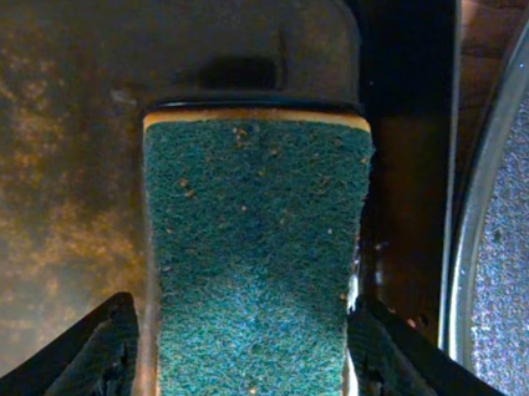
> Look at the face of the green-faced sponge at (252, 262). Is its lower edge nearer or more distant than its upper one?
More distant
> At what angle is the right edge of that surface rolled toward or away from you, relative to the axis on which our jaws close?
1 degree away
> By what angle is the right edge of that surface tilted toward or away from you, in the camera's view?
2 degrees away
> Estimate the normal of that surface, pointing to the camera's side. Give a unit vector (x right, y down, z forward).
(0.07, 0.21, -0.98)
